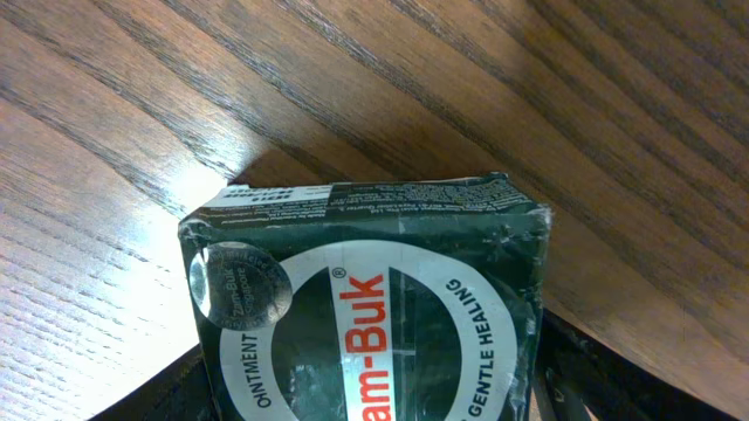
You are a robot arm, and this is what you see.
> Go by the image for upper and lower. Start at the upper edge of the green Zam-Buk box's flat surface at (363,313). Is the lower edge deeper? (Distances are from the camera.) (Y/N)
Y
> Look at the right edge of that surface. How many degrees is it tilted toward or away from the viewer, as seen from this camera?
2° toward the viewer
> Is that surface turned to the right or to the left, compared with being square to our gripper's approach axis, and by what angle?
0°
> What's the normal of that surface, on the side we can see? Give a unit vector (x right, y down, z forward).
(0.00, 0.30, -0.95)
